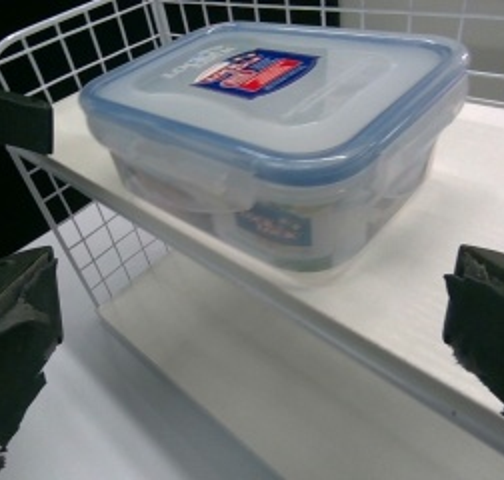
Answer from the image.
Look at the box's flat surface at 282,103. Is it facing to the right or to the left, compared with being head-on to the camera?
Left.
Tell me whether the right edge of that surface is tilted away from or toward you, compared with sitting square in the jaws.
Toward.
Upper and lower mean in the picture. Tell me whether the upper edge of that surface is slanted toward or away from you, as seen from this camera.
Away.
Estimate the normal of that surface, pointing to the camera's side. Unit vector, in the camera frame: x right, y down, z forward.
(-0.10, -0.72, -0.69)
